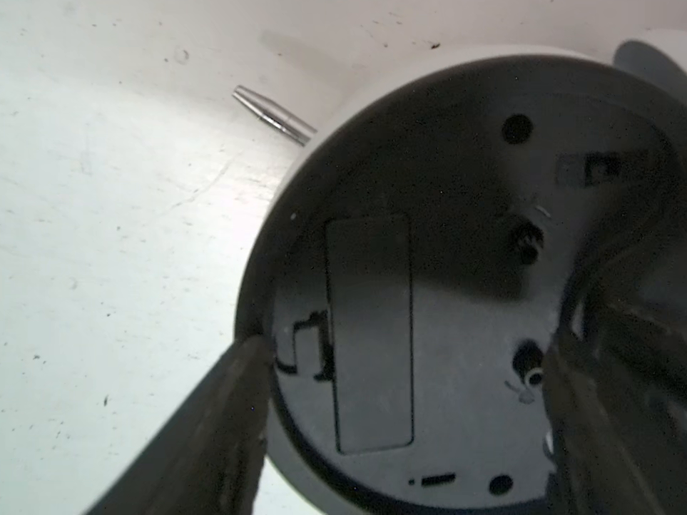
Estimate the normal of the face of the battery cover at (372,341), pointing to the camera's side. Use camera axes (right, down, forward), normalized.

x=-0.04, y=0.51, z=-0.86

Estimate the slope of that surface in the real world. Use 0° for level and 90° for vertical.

4°

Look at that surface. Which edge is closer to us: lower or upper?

the upper edge

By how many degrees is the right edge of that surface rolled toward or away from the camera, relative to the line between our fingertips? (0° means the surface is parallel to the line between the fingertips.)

4° away from the camera

